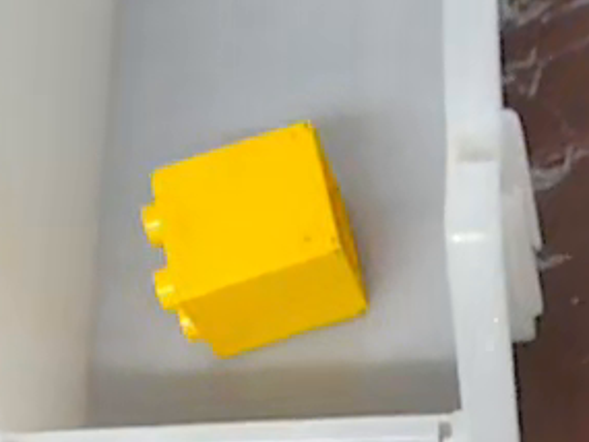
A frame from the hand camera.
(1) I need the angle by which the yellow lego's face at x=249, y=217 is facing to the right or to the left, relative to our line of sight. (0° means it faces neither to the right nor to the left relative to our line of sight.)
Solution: 20 degrees left.
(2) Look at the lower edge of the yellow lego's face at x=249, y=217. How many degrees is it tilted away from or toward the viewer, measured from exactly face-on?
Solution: 27 degrees toward.
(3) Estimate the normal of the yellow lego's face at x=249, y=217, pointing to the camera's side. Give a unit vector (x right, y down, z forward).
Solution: (-0.29, -0.43, -0.85)
